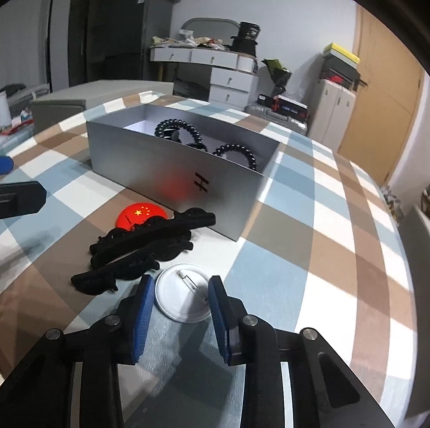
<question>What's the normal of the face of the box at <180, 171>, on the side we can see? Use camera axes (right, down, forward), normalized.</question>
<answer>x=-0.42, y=0.53, z=-0.74</answer>
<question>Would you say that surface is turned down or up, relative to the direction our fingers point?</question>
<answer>down</answer>
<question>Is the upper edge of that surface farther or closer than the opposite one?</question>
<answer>closer</answer>
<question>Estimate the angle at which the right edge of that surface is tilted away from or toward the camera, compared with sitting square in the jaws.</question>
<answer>32 deg toward</answer>
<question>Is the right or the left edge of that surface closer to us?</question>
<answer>right</answer>
